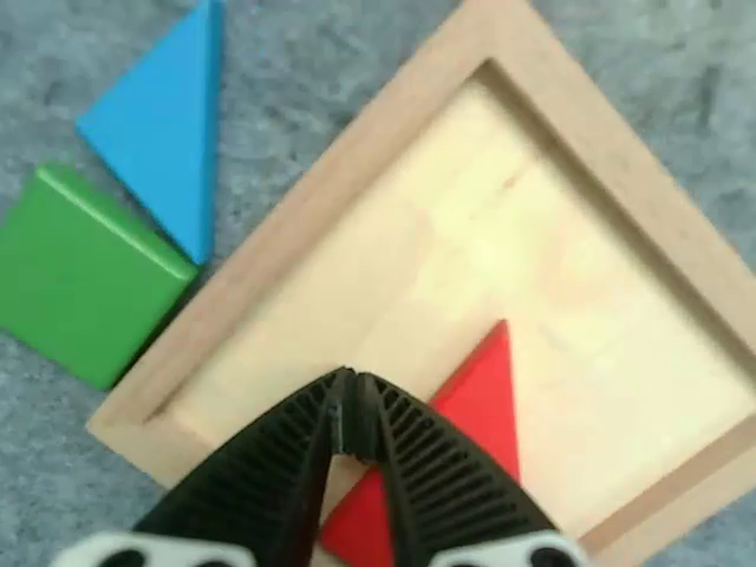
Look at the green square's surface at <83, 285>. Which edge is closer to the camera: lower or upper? upper
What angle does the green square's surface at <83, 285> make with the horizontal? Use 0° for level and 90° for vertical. 3 degrees
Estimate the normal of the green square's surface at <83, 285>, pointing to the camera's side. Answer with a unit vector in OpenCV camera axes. [-0.03, 0.33, -0.94]
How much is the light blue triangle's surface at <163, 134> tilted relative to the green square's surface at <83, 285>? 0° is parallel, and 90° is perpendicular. 1 degree
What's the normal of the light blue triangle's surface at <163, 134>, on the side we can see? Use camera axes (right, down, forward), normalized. [-0.02, 0.32, -0.95]
